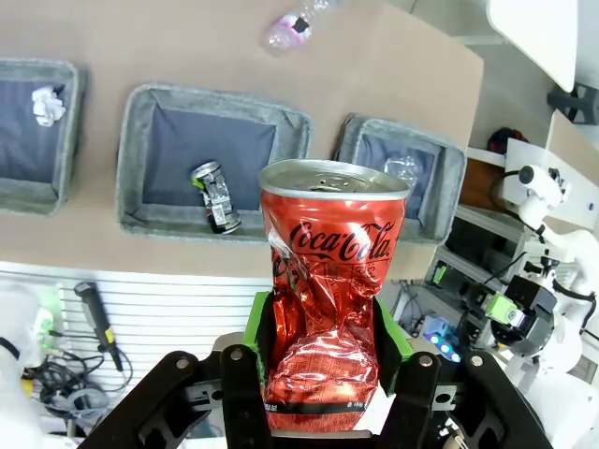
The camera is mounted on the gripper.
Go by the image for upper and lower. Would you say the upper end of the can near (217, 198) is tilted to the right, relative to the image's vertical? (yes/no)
No
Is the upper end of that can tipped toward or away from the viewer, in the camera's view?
Toward the viewer
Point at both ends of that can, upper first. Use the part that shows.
(205, 163) and (229, 233)
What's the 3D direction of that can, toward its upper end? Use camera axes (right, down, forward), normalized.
[-0.24, -0.89, -0.39]
